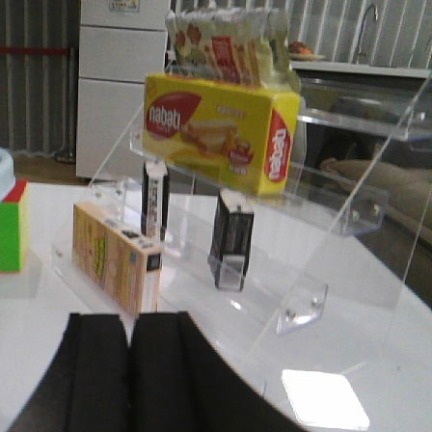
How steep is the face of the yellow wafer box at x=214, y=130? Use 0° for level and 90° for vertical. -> 89 deg
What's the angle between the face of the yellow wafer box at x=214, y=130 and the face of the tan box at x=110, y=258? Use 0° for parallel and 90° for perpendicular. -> 3 deg
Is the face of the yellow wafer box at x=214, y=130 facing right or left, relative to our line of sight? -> Left
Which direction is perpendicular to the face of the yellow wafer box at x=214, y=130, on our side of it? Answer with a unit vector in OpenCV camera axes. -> (-0.73, 0.16, -0.67)
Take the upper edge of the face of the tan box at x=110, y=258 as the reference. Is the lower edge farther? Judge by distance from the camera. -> Yes
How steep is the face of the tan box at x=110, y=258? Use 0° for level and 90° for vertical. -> 88 deg
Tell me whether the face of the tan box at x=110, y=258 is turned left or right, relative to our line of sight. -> Left
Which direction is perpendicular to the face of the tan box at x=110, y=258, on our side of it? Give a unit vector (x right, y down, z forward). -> (-0.73, 0.11, -0.68)
